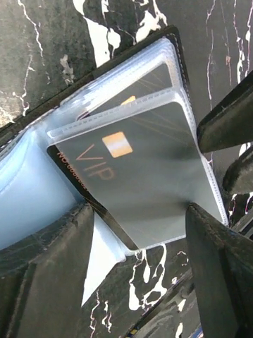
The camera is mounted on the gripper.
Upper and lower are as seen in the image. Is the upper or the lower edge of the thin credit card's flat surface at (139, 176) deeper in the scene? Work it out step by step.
Normal (right, down, forward): x=-0.01, y=0.66, z=-0.75
Result: lower
